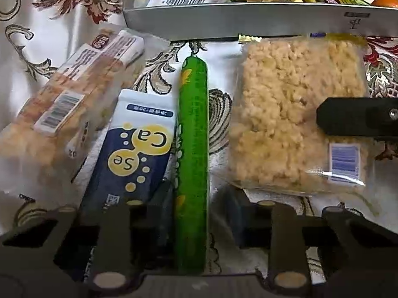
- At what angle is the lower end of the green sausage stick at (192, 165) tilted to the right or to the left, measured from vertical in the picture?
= Left by 1°
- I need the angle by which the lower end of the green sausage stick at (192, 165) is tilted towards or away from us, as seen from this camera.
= Towards by 27°
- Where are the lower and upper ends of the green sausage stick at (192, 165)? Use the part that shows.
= (190, 274) and (195, 56)
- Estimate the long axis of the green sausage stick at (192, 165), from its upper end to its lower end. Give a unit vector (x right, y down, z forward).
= [-0.01, 0.89, -0.45]
